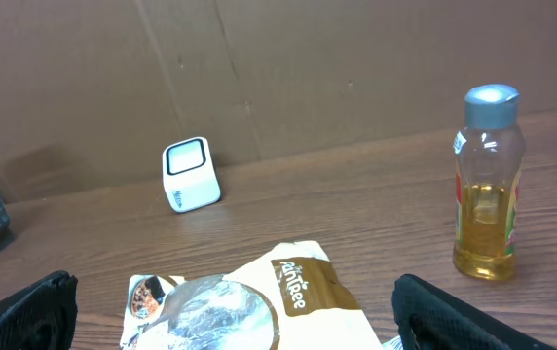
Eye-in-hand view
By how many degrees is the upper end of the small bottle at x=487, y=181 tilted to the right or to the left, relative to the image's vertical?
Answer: 3° to the right.
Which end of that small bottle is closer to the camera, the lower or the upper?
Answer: The upper end.
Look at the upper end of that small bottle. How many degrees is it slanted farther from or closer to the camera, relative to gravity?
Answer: 6° farther from the camera.
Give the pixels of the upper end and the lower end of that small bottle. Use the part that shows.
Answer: x=492, y=84 and x=482, y=278
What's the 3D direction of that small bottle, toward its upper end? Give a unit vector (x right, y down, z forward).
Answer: [-0.18, -0.91, -0.36]
